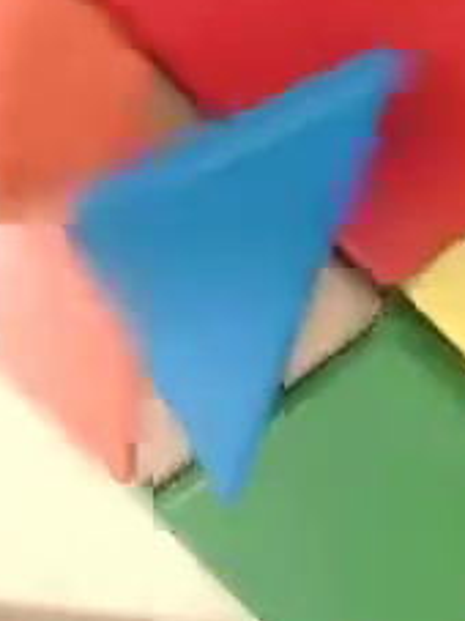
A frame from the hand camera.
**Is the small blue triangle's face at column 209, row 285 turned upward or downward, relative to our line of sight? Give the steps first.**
Normal (right, down, forward): [-0.16, 0.53, -0.83]
Result: Downward.

